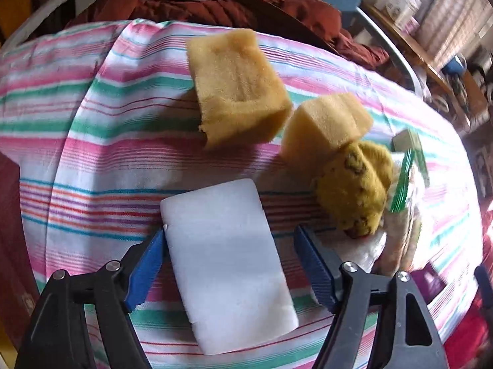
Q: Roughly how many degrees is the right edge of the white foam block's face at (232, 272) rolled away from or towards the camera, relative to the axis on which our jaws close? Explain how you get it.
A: Normal (right, down, forward): (0.14, -0.38, -0.91)
Line between the fingertips: (1.00, 0.00, 0.08)
Result: 4 degrees away
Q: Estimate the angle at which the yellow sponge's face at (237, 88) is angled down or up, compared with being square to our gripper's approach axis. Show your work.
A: Normal (right, down, forward): (0.10, -0.20, -0.97)
Fingers: (-0.08, -0.33, 0.94)
Result: 31 degrees up
